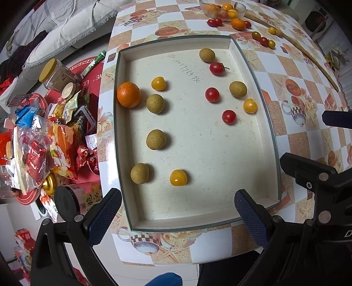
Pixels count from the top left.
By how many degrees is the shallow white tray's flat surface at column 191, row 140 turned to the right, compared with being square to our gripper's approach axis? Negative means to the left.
-5

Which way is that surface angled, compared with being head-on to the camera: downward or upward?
upward

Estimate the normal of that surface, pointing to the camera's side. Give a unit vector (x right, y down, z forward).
(-0.07, -0.14, -0.99)

